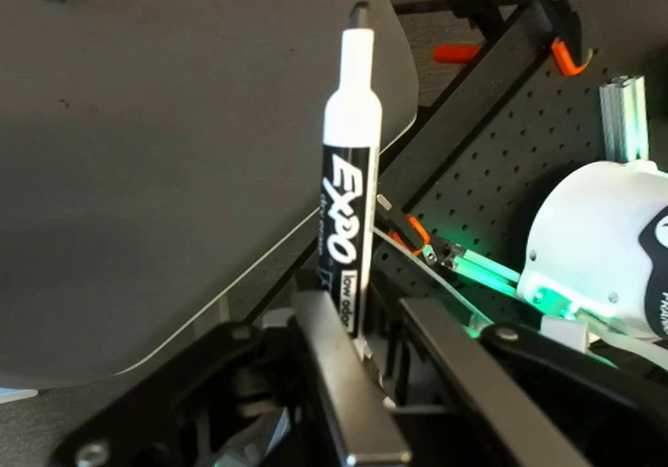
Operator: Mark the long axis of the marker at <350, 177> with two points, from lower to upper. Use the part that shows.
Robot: <342, 336> and <358, 2>
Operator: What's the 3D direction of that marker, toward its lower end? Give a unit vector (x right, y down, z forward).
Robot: [-0.04, 0.97, 0.22]
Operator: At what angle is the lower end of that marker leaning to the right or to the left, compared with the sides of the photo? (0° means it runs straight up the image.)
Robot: 3° to the left
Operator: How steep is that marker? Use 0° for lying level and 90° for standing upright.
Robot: 7°
